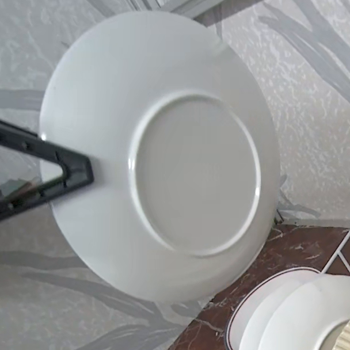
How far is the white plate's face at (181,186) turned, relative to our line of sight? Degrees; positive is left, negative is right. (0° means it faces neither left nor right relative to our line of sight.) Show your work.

Normal (right, down, forward): (0.34, 0.07, -0.94)
Result: -20

